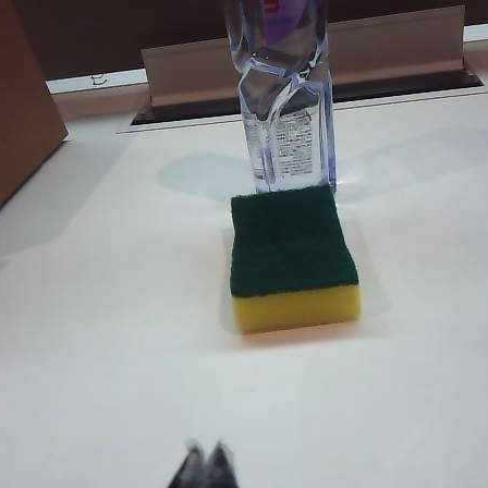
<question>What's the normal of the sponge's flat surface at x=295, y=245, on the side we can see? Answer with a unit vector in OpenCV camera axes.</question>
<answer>[-0.16, -0.79, -0.60]</answer>
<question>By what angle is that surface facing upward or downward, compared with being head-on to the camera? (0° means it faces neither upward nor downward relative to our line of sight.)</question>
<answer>52° upward</answer>
